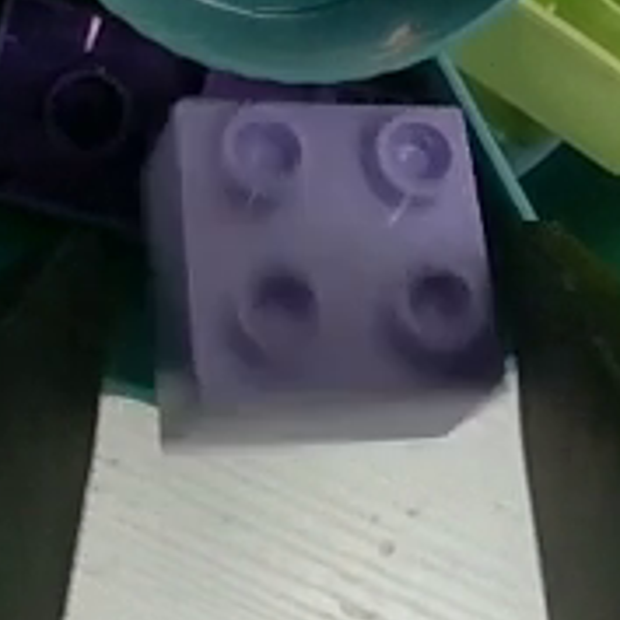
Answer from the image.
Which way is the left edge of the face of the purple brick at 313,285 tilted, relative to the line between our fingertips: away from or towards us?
Towards.
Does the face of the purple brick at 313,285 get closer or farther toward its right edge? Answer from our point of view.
Farther.
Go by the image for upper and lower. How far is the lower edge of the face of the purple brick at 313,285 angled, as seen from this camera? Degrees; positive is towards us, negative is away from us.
5
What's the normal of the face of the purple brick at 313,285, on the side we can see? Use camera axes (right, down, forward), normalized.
[0.28, -0.07, -0.96]
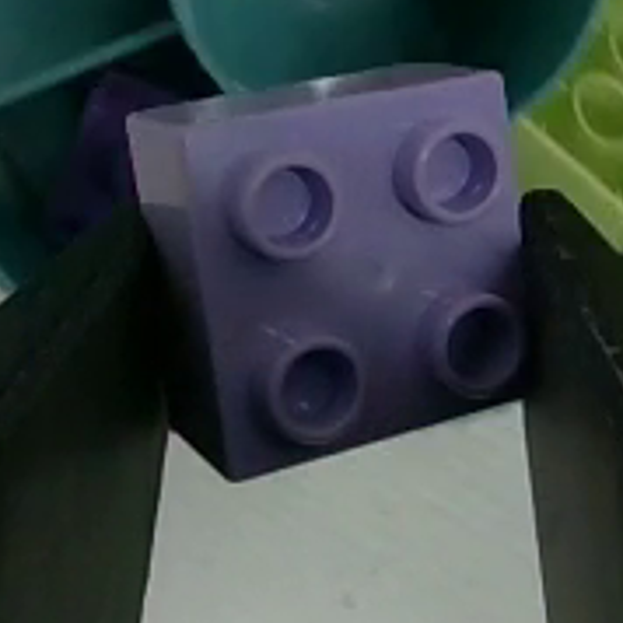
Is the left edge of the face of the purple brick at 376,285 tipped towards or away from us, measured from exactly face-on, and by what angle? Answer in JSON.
{"direction": "towards", "degrees": 19}
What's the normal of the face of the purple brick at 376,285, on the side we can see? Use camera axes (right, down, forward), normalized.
[0.27, 0.12, -0.95]
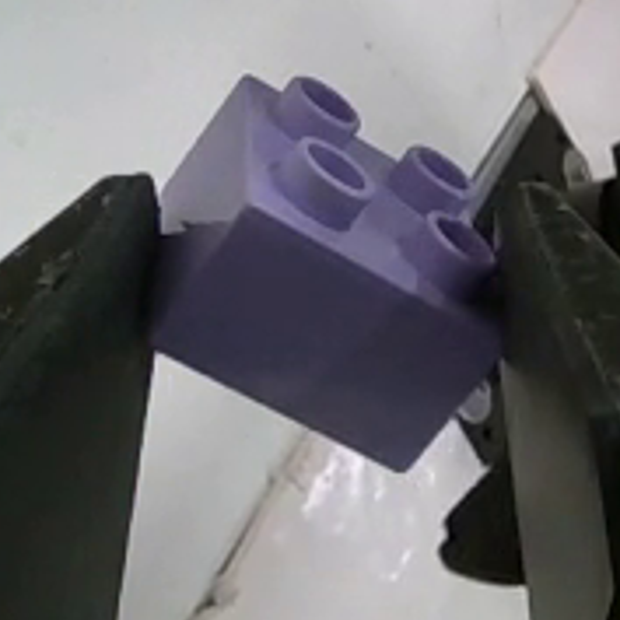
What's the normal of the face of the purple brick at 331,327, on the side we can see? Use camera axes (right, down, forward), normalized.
[0.04, 0.57, -0.82]
